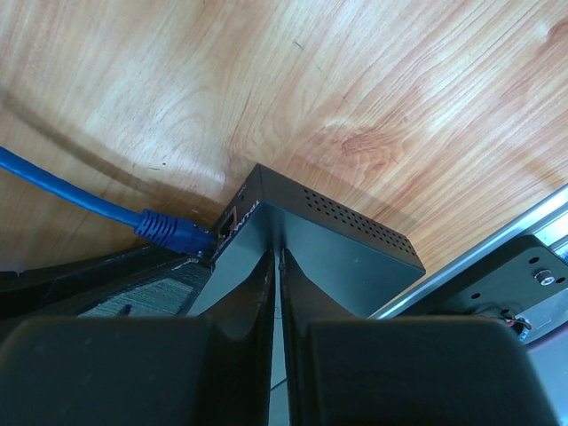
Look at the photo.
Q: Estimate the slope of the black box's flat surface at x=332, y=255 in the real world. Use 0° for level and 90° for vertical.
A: 2 degrees
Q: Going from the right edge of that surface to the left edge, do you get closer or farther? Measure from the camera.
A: Closer
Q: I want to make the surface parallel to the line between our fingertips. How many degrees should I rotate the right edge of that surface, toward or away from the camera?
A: Turn it 7 degrees toward the camera
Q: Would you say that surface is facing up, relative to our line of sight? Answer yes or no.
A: No
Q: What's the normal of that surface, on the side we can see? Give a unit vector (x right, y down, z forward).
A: [0.12, 0.64, -0.76]
